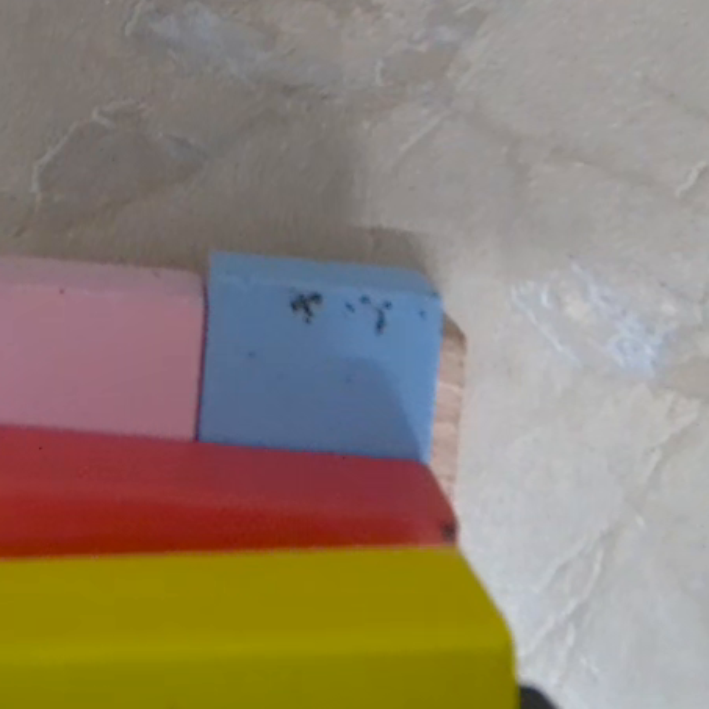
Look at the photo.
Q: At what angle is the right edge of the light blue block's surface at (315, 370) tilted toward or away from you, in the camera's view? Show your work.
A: Normal (right, down, forward): [0.17, 0.24, -0.95]
Result: Away from me by 8°.
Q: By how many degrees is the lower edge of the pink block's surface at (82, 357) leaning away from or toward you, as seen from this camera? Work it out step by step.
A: Normal (right, down, forward): [0.19, 0.16, -0.97]
Result: Away from me by 10°.
